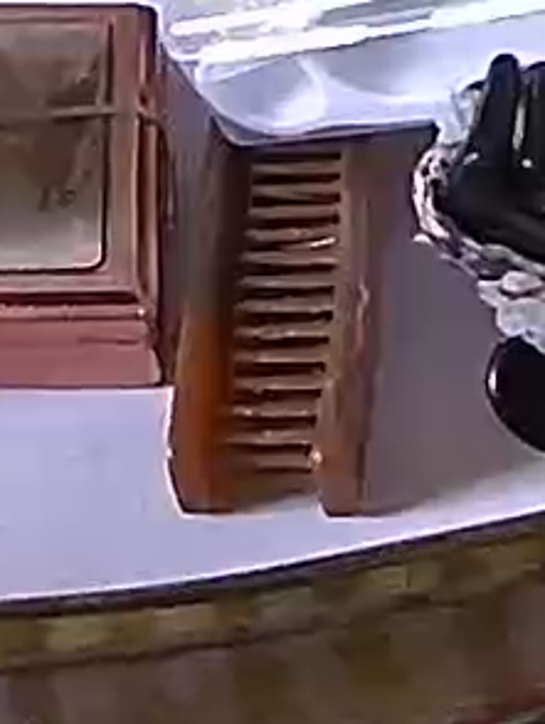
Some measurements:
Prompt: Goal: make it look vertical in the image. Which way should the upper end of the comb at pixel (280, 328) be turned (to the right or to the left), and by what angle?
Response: Turn it 6 deg to the left.

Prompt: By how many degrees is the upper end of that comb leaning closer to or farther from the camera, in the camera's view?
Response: 38 deg farther from the camera.

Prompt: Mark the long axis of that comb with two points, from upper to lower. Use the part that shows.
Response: (301, 131) and (260, 523)

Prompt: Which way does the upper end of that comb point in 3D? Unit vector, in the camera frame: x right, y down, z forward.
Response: x=0.09, y=-0.81, z=0.58

